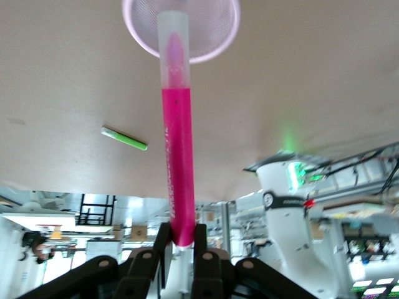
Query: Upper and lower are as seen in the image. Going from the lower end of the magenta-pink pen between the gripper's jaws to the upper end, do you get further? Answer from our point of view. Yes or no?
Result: no
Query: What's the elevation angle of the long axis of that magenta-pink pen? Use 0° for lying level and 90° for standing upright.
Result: 52°
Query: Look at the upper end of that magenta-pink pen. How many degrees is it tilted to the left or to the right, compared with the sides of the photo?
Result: left by 4°
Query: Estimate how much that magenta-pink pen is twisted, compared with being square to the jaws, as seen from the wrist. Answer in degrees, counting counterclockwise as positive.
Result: 1
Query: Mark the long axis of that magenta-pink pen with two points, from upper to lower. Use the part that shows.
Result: x=170, y=10 and x=184, y=247
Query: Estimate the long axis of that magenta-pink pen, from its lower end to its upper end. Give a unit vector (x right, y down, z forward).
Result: [-0.04, -0.97, -0.26]
